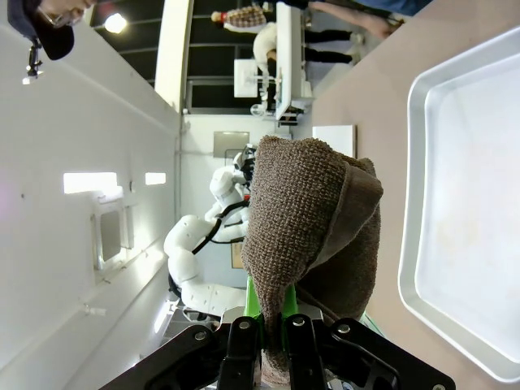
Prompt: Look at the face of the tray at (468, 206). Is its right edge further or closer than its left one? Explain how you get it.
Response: Normal (right, down, forward): (-1.00, -0.01, -0.08)
Result: Closer

